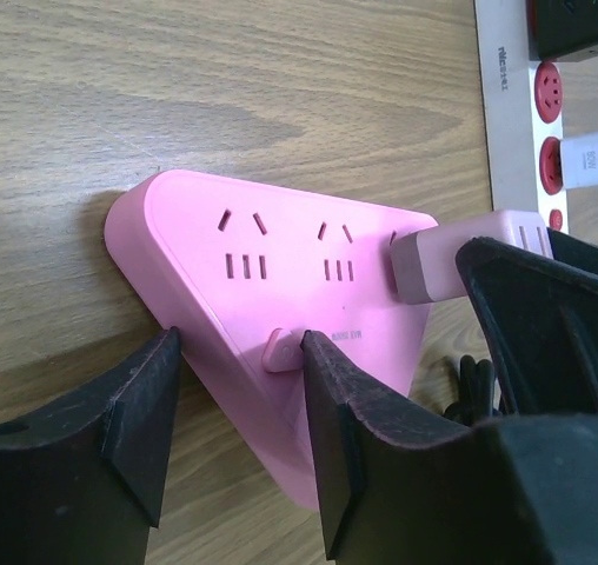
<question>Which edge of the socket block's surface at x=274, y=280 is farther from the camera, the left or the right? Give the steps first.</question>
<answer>Normal (right, down, forward): (0.67, -0.13, -0.73)
Result: the right edge</answer>
